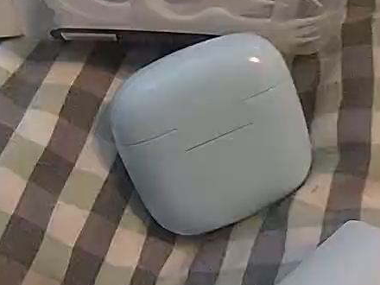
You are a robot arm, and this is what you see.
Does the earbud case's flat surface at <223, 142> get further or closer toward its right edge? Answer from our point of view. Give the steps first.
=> Normal (right, down, forward): (0.08, 0.06, -0.99)
Result: Further
